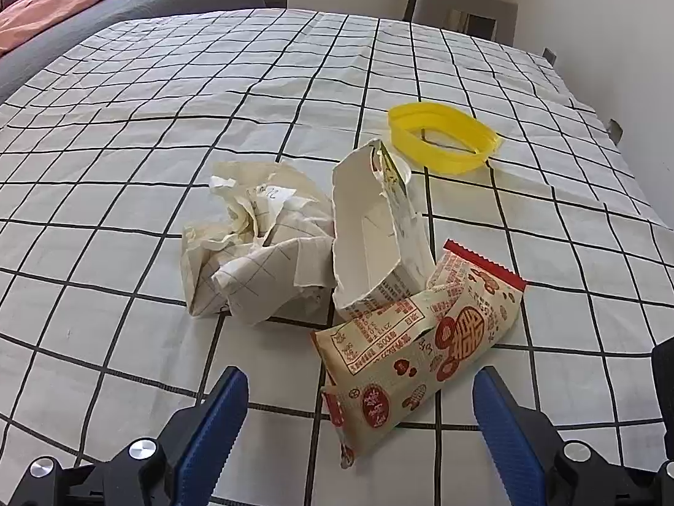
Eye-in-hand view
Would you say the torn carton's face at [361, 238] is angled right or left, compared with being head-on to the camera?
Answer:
Left.
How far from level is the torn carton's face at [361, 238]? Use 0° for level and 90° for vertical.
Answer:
29°.
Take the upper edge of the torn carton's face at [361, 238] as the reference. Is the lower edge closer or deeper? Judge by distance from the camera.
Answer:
Closer.
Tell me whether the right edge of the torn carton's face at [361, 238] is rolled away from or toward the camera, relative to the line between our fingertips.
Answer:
Toward.
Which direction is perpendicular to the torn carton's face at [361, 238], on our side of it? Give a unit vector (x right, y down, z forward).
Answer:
x=-0.43, y=-0.59, z=-0.69
